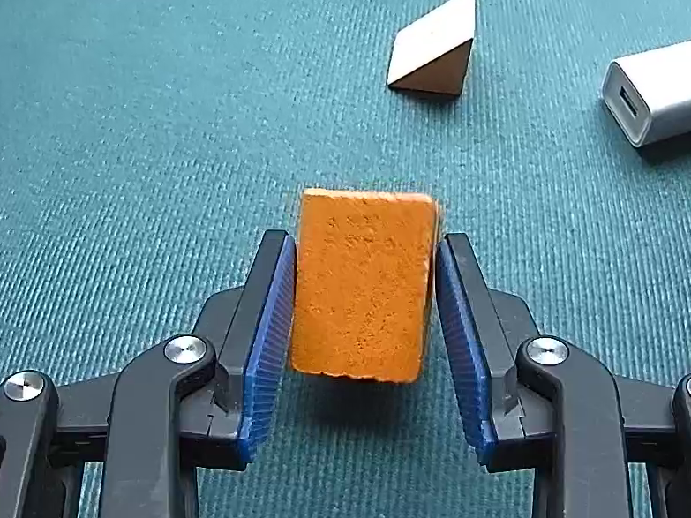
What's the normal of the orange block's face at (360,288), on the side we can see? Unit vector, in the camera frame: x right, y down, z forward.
[-0.16, 0.04, -0.99]

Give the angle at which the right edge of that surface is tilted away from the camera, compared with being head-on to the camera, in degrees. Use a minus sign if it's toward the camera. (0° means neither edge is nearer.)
-8

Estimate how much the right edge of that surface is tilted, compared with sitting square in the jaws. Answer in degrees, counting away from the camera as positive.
-9

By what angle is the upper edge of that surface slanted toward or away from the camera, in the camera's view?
toward by 6°

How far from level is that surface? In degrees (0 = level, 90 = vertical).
28°

